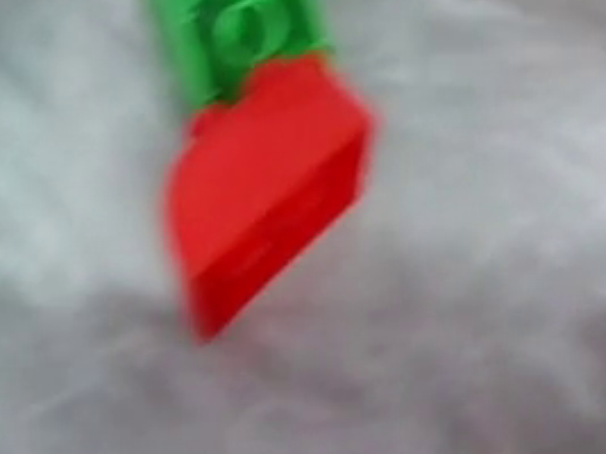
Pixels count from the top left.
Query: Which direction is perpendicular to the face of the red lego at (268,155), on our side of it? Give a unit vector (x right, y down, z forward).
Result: [0.00, -0.44, -0.90]
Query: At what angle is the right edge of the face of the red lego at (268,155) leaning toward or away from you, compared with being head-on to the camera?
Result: toward by 1 degree
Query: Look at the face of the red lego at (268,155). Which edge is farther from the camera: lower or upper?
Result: upper
